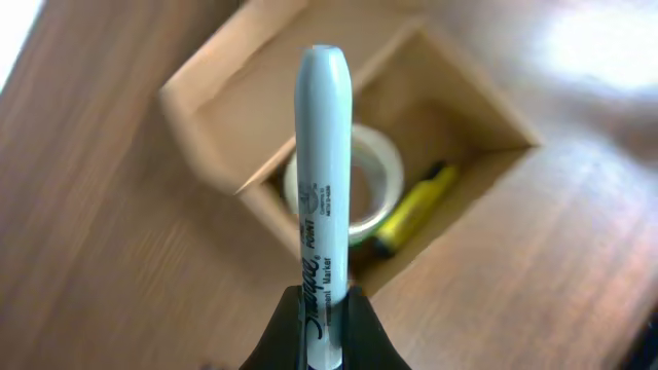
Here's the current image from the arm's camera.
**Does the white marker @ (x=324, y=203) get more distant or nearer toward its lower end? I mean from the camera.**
More distant

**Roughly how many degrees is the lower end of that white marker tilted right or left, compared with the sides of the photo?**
0°

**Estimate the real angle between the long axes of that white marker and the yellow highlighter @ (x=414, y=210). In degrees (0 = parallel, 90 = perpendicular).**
58°

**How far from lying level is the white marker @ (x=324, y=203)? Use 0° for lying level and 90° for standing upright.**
15°

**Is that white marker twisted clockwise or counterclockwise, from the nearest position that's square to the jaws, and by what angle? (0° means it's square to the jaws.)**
0°

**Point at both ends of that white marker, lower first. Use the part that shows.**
(x=323, y=369) and (x=325, y=45)

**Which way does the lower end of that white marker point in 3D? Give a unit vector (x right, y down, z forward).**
[-0.01, 0.95, 0.31]

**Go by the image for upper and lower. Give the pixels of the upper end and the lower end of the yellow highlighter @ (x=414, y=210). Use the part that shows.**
(x=451, y=165) and (x=378, y=253)

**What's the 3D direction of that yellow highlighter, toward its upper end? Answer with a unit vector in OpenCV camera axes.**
[0.66, -0.67, 0.34]

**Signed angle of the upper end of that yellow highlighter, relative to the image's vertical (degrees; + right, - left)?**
40

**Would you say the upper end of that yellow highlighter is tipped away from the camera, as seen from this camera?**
Yes

